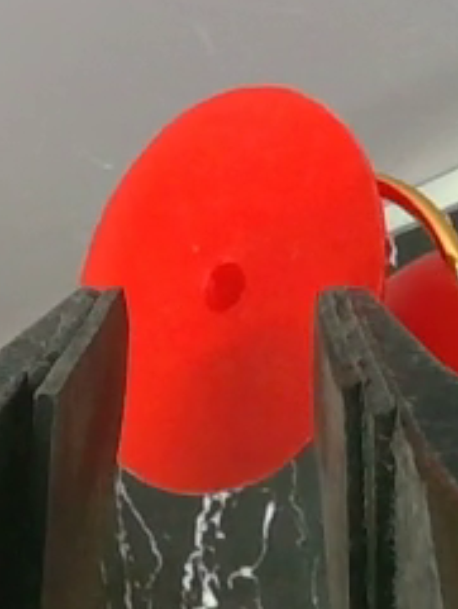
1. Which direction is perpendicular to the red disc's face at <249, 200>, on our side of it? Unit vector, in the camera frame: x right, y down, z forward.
(-0.60, -0.15, -0.79)
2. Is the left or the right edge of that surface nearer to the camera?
right
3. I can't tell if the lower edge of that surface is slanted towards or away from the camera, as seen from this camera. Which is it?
towards
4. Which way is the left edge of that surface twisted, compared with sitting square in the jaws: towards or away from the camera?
away
